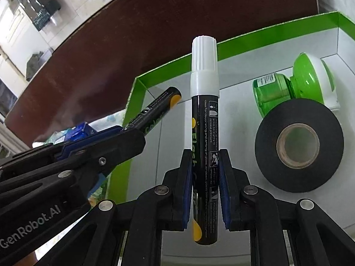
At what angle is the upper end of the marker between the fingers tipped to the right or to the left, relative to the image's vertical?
0°

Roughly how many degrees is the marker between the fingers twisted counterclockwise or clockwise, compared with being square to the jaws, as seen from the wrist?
0°

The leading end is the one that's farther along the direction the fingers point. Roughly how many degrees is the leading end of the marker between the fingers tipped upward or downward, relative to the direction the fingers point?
67° upward

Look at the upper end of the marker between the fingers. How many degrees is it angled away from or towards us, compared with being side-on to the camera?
4° towards us

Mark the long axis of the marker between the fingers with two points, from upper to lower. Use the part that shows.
(205,36) and (205,244)

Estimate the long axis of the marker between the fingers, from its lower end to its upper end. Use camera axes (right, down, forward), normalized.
(0.01, -1.00, 0.00)

